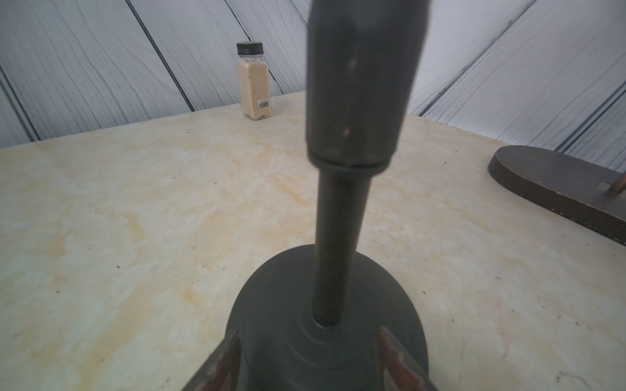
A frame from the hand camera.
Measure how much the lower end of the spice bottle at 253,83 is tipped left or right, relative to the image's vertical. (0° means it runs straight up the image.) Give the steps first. Ends: lower 258,119; upper 249,41
Result: Right by 7 deg.
